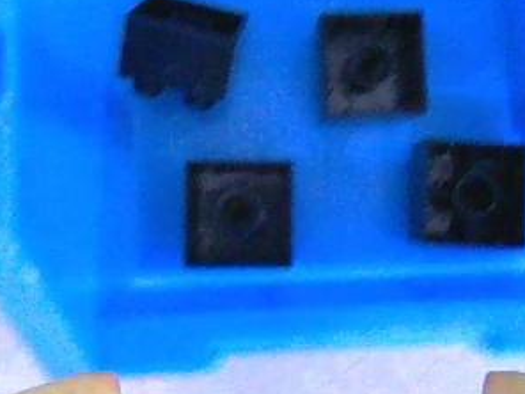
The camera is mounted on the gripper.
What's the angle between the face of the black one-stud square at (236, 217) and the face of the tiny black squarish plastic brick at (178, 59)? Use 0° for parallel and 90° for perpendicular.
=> 32°
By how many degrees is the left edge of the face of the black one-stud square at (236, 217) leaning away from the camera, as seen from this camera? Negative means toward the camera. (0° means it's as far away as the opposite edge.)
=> 0
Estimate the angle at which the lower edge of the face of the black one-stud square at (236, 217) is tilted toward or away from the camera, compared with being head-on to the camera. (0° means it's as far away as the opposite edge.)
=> toward the camera by 1°
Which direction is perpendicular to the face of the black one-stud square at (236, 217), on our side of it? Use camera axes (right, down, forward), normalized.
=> (0.04, -0.05, -1.00)
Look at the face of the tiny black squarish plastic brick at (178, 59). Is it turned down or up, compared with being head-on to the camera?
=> down
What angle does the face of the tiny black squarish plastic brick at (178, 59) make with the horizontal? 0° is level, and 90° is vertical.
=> 28°
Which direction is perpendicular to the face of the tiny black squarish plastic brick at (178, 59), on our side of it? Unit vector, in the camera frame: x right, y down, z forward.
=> (-0.06, 0.47, -0.88)
